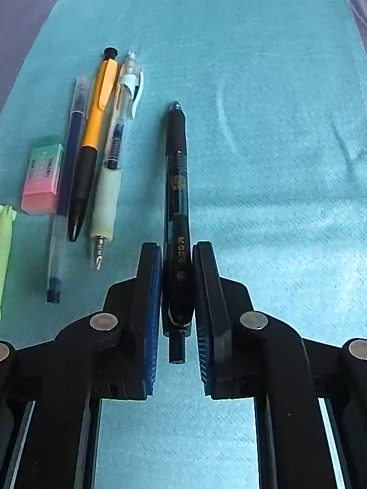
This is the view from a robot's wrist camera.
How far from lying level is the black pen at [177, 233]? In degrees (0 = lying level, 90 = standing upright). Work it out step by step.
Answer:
Ends: lower [178, 364]; upper [175, 102]
Axis, upper to lower (right, down, forward): (0.02, 0.81, -0.58)
Up: (-0.20, -0.27, -0.94)
Result: 19°
